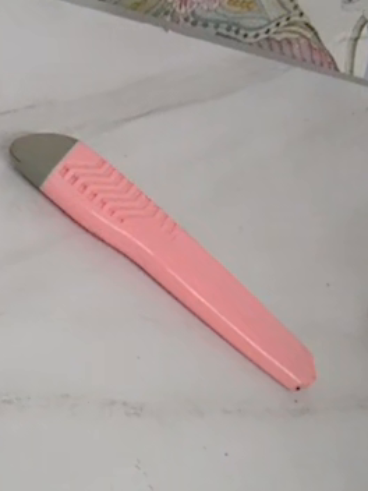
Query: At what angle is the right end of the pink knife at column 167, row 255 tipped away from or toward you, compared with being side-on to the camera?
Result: 9° away
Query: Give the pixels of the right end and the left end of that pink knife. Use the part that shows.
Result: column 313, row 380 and column 22, row 130
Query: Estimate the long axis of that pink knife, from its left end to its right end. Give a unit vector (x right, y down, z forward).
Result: [0.77, 0.62, 0.15]
